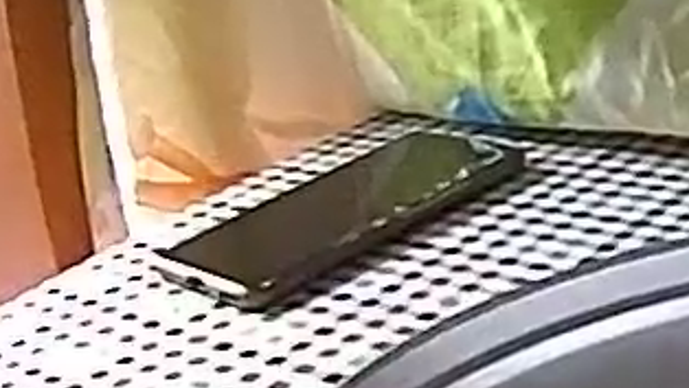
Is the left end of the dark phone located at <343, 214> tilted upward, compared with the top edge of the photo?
No
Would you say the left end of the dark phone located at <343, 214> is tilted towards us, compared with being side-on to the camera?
Yes
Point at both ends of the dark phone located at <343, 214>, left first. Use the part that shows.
<173, 297> and <517, 132>
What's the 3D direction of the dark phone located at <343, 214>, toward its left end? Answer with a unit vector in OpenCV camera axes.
[-0.78, 0.34, -0.53]
